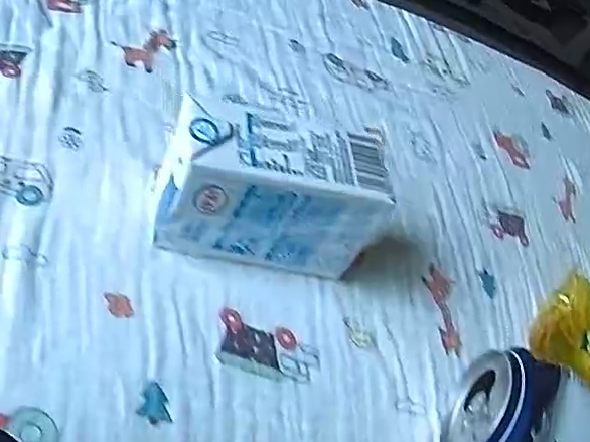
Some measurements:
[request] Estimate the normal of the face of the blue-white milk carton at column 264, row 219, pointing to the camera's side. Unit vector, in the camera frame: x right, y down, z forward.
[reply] [0.09, 0.81, -0.58]
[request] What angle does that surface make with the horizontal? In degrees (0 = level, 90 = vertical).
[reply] 90 degrees.
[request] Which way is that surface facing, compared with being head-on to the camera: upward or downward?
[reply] Down.
